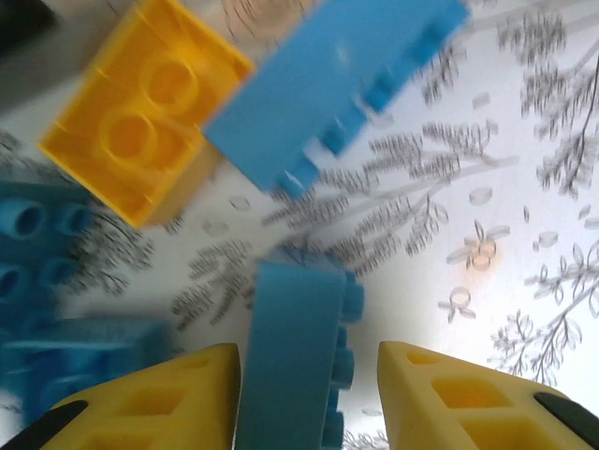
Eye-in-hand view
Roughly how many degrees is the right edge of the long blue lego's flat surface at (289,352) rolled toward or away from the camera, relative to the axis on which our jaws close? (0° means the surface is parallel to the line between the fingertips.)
Toward the camera by 1 degree.

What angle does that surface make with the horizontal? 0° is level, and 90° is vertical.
5 degrees.

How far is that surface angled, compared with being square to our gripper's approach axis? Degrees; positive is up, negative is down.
27

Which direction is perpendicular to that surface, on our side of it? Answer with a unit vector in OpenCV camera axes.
[-0.03, -0.03, -1.00]

